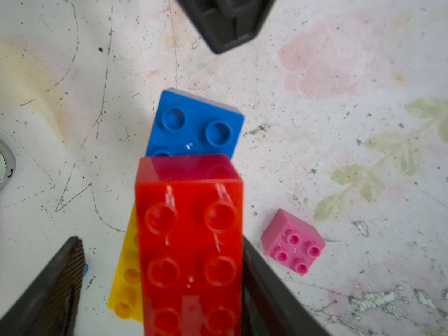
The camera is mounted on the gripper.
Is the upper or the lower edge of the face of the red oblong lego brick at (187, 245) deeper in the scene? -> Lower.
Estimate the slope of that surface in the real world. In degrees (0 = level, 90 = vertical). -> 8°.
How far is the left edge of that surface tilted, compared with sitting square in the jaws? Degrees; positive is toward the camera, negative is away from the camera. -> -3
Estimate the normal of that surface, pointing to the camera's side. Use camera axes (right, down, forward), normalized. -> (0.20, 0.30, -0.93)
